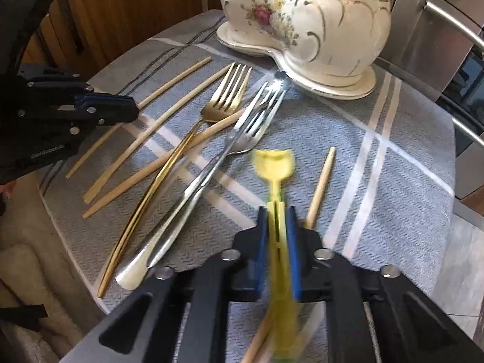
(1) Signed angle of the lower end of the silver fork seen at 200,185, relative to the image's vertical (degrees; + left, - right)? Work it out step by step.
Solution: Ends: lower 124,288; upper 287,86
Result: 39
